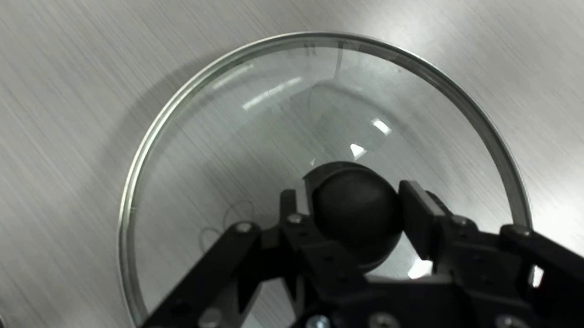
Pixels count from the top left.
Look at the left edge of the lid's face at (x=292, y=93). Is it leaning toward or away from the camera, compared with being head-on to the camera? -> Toward the camera
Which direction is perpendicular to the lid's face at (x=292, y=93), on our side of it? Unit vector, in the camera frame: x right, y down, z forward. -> (0.14, -0.04, -0.99)
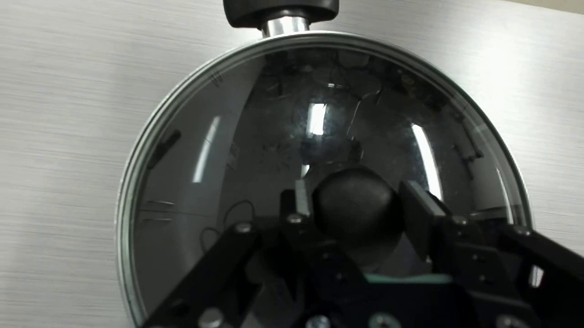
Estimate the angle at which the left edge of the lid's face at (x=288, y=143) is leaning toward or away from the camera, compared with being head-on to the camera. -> 1° away from the camera
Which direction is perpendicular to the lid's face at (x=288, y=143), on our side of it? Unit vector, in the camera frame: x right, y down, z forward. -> (-0.01, -0.11, -0.99)
